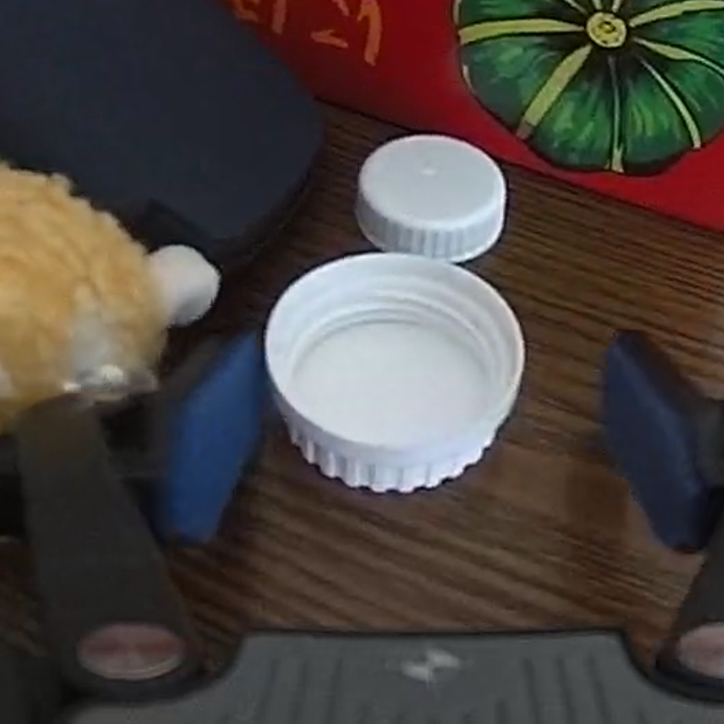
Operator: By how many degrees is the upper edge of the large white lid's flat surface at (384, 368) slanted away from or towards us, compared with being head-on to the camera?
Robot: Away by 22°
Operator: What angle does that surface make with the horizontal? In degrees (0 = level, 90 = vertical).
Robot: 19°
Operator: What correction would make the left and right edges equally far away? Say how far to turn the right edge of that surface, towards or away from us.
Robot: Turn it away from us by 5°
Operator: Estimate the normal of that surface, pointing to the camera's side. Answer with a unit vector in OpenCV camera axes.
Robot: x=-0.11, y=-0.37, z=-0.92
